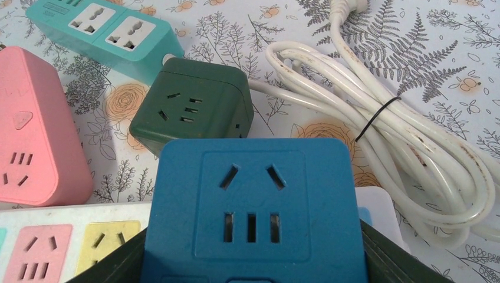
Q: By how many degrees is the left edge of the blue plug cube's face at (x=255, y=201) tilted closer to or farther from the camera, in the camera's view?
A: farther by 2°
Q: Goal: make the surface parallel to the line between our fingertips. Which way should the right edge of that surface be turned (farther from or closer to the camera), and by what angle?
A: turn it farther from the camera by 1°
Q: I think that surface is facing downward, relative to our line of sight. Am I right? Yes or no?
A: no
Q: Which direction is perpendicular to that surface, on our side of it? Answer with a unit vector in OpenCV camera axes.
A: (-0.05, -0.41, -0.91)
